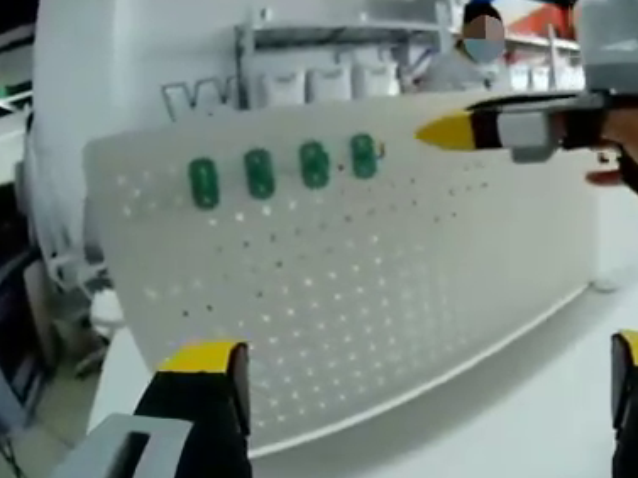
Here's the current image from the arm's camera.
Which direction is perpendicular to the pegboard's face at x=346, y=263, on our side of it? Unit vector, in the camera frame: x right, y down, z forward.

[0.30, 0.23, -0.92]

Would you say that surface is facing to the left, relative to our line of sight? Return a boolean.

false

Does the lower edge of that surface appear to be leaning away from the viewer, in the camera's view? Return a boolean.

true

